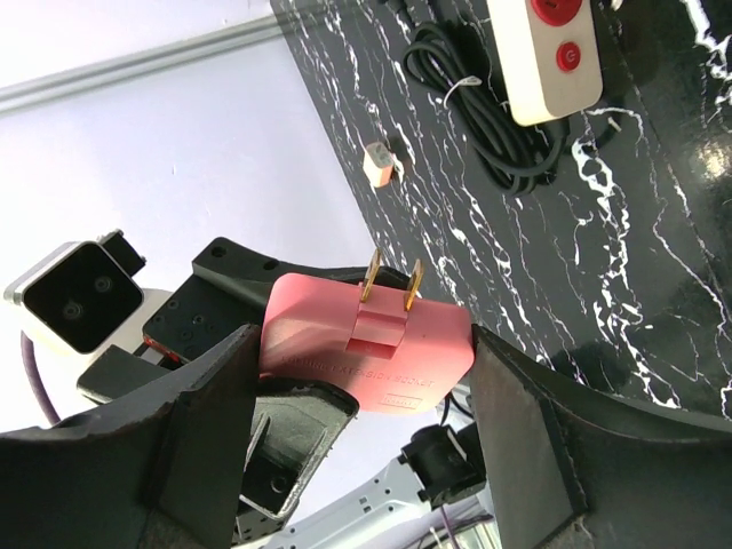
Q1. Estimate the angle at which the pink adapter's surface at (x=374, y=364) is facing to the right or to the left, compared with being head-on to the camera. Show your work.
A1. Normal (right, down, forward): x=-0.02, y=0.64, z=-0.77
Result: 1 degree to the left

